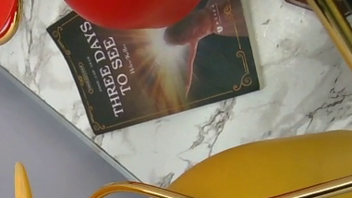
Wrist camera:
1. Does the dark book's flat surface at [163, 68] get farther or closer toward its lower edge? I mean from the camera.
Farther
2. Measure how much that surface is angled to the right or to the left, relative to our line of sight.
To the left by 28 degrees
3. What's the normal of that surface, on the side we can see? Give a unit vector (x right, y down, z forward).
[-0.43, 0.26, -0.86]
